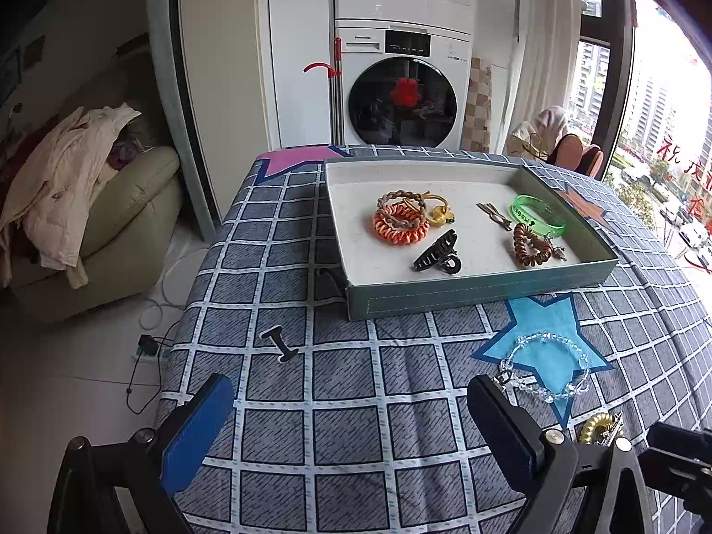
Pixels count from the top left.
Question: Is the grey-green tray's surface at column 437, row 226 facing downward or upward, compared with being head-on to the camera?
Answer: up

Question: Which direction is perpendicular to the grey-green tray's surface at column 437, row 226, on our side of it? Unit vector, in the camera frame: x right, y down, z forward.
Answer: [0.00, -0.73, -0.69]

